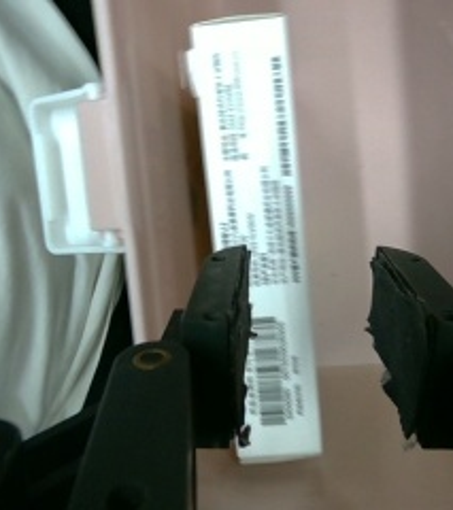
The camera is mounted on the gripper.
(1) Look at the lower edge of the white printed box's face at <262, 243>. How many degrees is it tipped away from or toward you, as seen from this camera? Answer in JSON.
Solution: {"direction": "away", "degrees": 7}
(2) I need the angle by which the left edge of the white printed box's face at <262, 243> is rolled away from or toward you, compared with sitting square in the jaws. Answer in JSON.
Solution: {"direction": "away", "degrees": 2}
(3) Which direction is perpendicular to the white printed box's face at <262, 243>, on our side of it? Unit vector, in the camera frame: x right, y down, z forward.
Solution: x=-0.13, y=0.14, z=-0.98
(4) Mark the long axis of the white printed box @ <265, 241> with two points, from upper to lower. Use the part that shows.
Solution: <229, 17> and <300, 458>
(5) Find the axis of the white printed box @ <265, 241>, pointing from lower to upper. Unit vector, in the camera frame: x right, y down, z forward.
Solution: x=-0.17, y=-0.98, z=-0.12
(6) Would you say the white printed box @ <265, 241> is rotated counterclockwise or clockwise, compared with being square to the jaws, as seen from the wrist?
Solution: CCW.
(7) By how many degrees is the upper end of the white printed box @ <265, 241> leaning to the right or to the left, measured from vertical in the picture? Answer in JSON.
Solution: {"direction": "left", "degrees": 9}
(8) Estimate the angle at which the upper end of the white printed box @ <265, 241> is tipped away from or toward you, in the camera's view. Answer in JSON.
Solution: {"direction": "toward", "degrees": 7}
